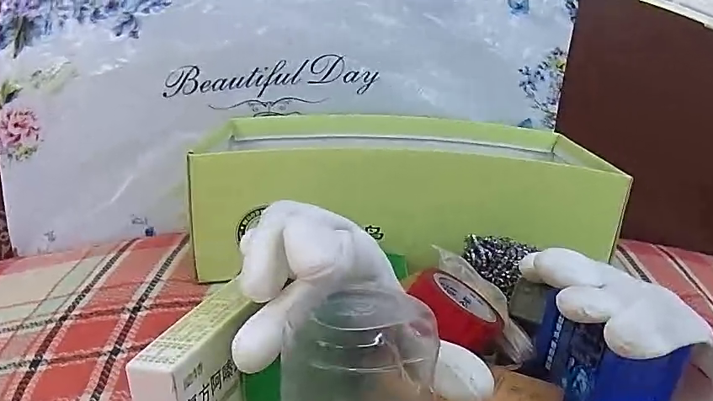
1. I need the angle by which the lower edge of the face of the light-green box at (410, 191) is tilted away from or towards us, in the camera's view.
16° away from us.
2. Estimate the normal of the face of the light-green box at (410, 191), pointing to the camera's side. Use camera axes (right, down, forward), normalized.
[0.03, 0.28, -0.96]
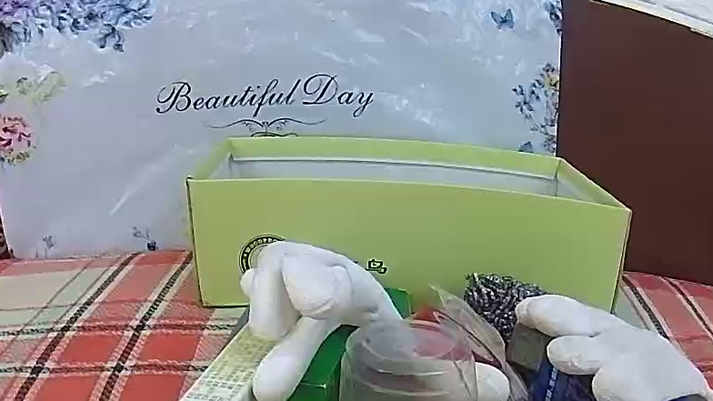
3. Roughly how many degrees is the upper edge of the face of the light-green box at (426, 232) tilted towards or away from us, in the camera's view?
18° towards us.
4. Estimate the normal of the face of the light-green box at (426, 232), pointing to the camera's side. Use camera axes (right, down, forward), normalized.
[0.01, 0.27, -0.96]
